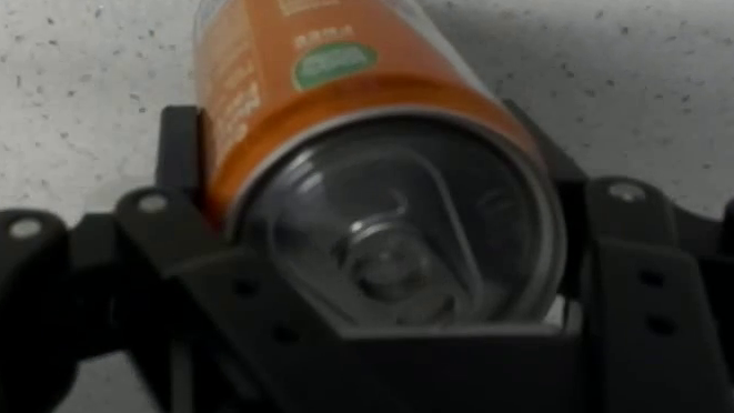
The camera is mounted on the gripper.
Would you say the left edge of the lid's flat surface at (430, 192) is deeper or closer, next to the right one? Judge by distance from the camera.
Closer
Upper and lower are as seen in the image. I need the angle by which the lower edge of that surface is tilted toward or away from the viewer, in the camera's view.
Away from the viewer by 24°
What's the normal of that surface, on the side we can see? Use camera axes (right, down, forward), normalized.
x=0.17, y=0.41, z=-0.90
